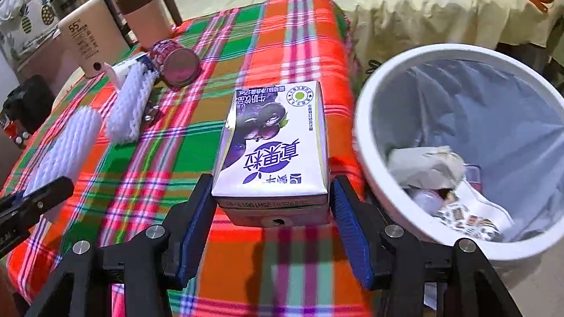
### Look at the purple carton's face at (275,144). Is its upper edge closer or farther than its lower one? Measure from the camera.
farther

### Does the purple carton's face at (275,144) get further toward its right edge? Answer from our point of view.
no

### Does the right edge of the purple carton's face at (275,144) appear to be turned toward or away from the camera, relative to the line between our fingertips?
toward

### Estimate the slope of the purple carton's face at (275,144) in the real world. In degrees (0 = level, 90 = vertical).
4°

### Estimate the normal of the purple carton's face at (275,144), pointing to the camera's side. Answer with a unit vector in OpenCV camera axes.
(-0.16, -0.57, -0.80)

